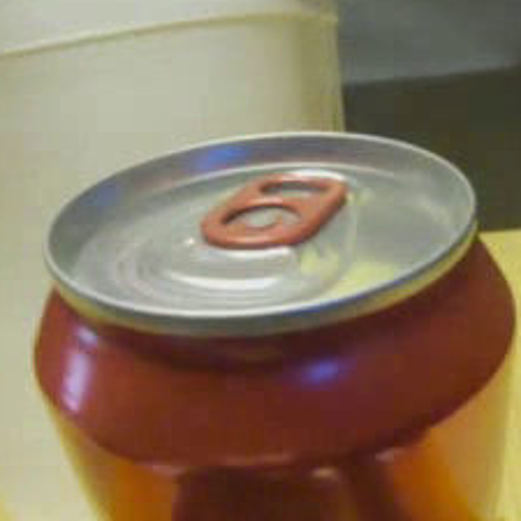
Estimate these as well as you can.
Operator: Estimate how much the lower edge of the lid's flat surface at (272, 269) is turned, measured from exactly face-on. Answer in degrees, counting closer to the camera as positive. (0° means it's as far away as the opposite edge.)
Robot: 55
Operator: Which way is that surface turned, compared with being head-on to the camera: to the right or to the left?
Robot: left
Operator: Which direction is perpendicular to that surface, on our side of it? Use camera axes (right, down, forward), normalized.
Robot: (-0.13, -0.82, -0.55)
